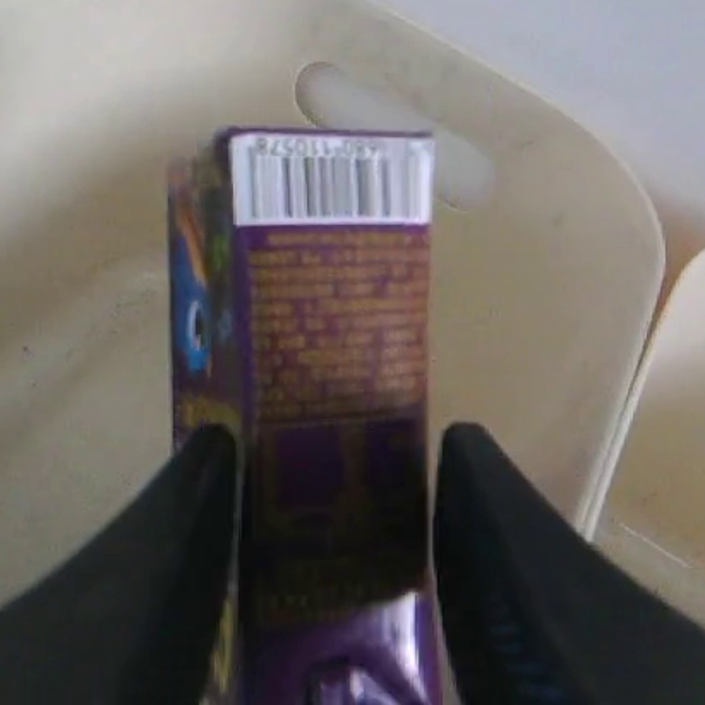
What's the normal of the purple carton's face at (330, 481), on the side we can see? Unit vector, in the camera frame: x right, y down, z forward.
(0.26, 0.10, -0.96)
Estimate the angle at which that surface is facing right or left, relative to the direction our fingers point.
right by 15°
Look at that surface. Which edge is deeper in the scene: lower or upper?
lower
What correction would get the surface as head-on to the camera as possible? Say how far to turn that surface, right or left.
turn it left by 14°
